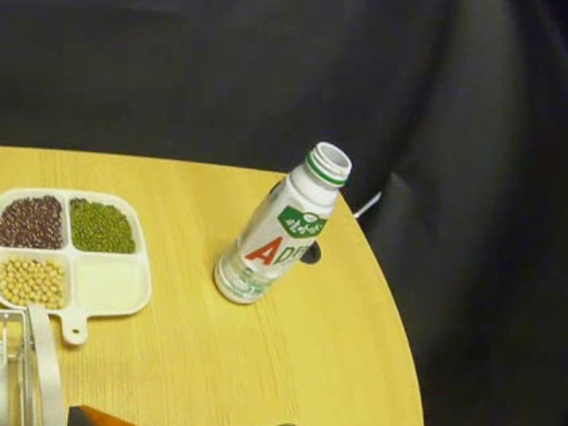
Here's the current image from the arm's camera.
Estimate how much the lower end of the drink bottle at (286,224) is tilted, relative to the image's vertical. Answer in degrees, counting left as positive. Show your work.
Ends: lower (224,296); upper (338,148)
Result: 38
